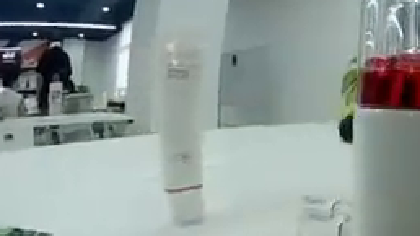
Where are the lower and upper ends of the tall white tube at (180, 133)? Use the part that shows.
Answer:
(187, 224) and (182, 41)
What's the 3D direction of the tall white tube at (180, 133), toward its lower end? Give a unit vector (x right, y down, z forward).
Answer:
[0.01, 1.00, 0.04]
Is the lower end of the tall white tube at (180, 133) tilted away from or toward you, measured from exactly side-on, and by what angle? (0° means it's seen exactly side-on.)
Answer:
5 degrees away.
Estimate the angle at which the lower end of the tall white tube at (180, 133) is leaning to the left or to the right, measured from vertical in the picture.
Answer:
2 degrees right.
